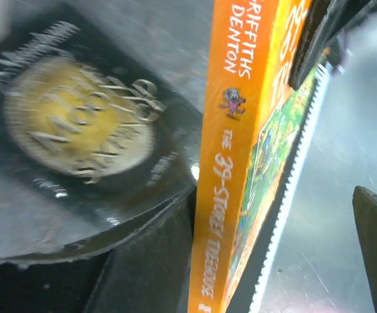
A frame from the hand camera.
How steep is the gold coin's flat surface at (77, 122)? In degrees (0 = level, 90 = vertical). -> 2 deg
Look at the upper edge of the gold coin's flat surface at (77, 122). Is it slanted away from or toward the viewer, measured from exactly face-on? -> away from the viewer
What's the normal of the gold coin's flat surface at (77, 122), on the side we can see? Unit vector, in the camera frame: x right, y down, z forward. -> x=0.36, y=-0.08, z=-0.93
